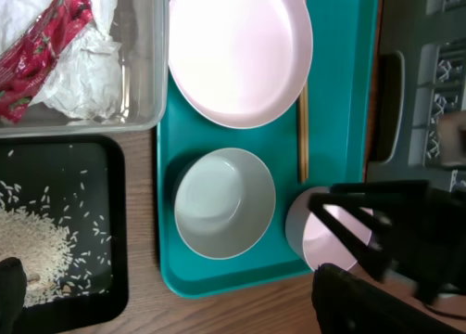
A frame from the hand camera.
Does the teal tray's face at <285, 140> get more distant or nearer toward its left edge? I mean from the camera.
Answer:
Nearer.
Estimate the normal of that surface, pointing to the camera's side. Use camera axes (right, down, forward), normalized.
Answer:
[0.52, 0.14, -0.84]
